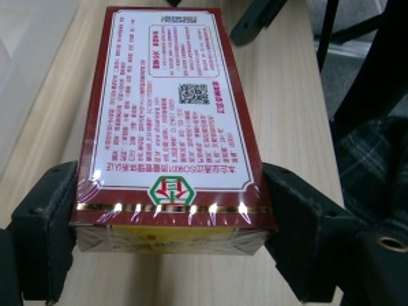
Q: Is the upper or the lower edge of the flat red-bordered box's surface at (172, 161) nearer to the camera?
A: The lower edge
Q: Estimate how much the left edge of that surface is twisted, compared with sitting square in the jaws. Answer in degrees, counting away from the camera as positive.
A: 0
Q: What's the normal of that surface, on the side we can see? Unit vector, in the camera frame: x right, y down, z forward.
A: (0.18, -0.54, -0.82)
